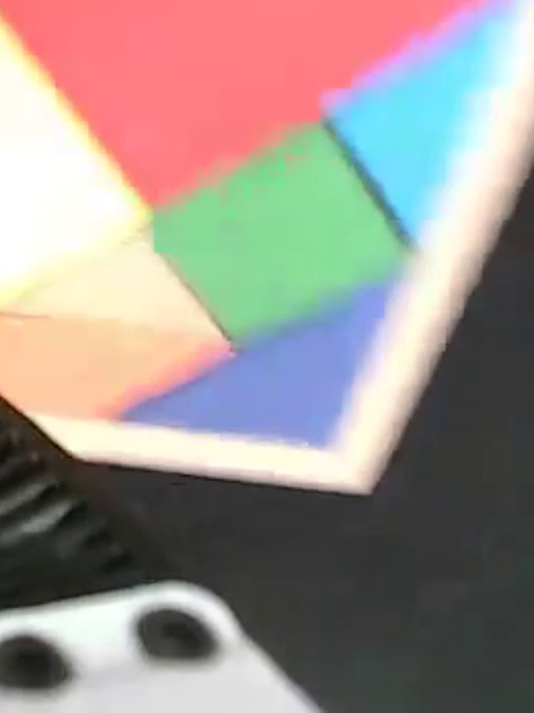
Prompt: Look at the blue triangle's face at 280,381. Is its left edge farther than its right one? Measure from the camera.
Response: No.

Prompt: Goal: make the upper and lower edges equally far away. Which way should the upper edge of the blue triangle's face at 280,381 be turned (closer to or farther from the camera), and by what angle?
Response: Turn it 42° farther from the camera.

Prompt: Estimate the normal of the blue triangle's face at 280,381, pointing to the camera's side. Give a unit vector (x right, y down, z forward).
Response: x=0.28, y=0.63, z=-0.73

